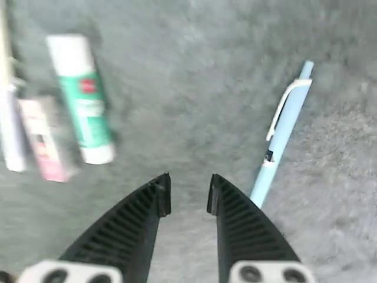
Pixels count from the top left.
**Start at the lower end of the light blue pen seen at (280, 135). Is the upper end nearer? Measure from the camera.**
yes

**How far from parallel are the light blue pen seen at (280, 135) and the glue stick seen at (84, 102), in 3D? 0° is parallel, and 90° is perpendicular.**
18°

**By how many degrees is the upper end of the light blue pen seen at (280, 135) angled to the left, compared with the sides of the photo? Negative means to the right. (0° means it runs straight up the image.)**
-20

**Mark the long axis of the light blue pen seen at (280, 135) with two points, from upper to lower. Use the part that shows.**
(307, 60) and (254, 206)

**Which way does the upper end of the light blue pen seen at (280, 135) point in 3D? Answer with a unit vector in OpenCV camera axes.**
[0.18, -0.89, -0.41]

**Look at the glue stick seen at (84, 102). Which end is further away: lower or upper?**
lower

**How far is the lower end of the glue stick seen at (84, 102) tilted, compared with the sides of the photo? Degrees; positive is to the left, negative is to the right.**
-16

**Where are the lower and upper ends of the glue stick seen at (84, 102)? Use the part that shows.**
(102, 164) and (64, 33)

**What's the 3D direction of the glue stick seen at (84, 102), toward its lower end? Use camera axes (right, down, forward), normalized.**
[0.13, 0.92, 0.37]

